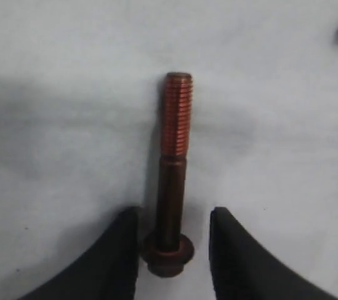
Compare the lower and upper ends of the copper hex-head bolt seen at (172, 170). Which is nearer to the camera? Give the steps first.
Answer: Ends: lower (164, 277); upper (179, 72)
Axis, upper to lower (right, down, forward): (-0.07, 0.93, 0.35)
Result: Upper.
